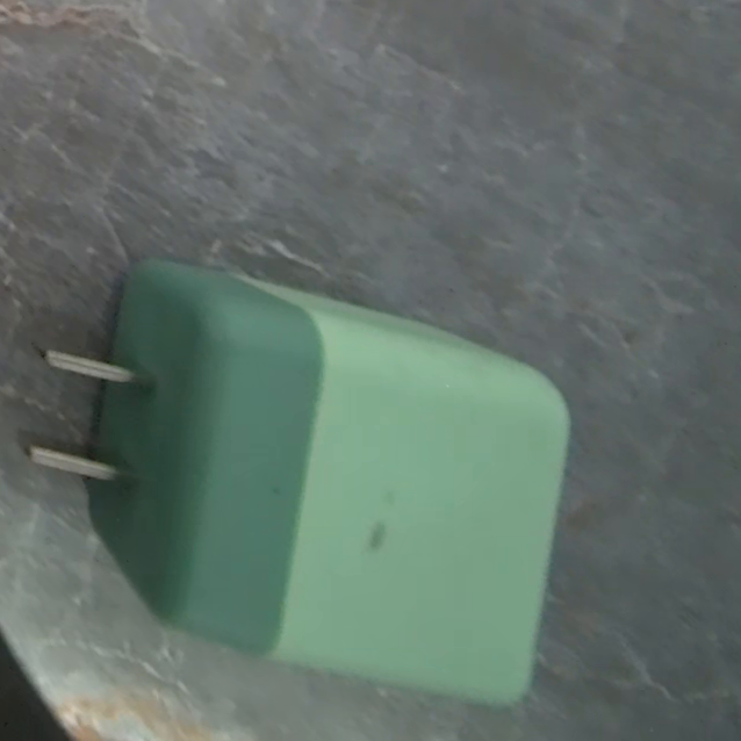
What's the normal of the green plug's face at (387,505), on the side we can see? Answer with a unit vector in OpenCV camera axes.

[0.59, 0.27, -0.76]

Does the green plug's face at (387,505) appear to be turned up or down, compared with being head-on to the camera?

down

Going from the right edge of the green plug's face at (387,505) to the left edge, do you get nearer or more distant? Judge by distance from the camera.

nearer

